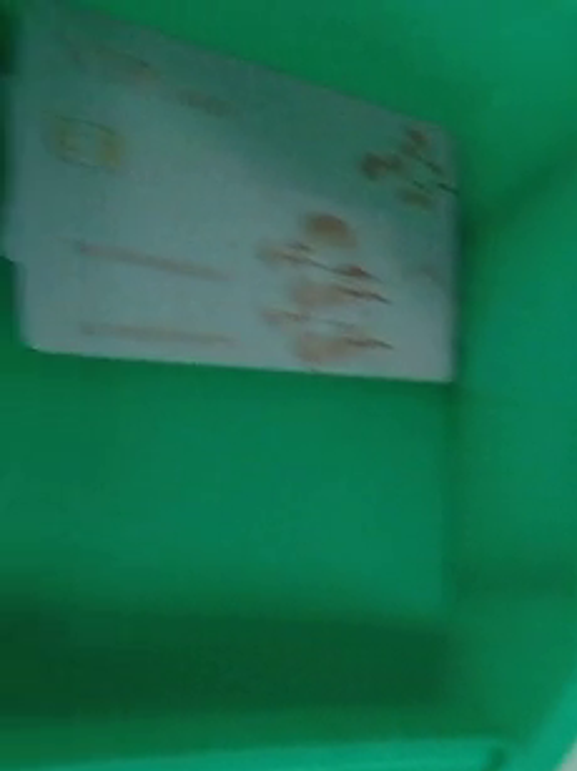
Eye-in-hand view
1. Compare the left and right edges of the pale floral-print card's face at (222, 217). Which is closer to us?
left
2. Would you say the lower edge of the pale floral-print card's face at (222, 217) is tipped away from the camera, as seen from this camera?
no
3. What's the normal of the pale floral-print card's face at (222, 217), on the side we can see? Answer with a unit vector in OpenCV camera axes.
(0.22, -0.15, -0.96)
